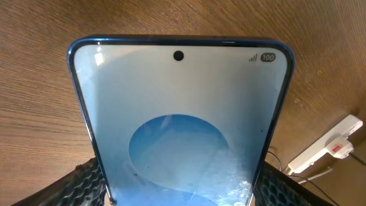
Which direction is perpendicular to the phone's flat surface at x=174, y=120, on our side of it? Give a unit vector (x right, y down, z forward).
(-0.04, 0.48, -0.88)

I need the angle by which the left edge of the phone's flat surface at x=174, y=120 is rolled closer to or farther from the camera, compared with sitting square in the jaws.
farther from the camera by 2 deg

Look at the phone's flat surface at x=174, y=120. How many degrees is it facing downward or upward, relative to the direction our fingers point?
downward by 3 deg

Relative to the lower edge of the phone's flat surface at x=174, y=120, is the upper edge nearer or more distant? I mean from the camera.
nearer

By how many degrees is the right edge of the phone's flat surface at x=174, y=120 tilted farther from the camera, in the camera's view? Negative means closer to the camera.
-6

